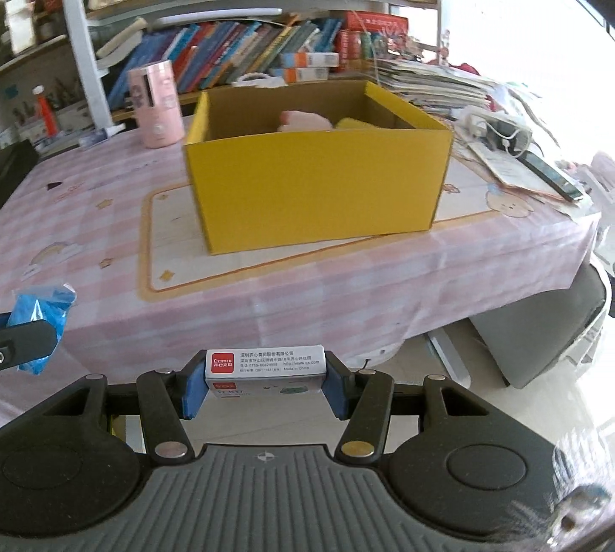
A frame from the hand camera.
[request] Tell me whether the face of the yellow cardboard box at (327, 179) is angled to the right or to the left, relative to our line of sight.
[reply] To the right.
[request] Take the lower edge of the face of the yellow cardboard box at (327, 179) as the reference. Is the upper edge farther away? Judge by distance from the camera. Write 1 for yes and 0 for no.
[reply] 0
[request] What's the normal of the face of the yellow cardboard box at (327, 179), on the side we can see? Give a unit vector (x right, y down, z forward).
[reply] x=0.20, y=0.71, z=-0.67
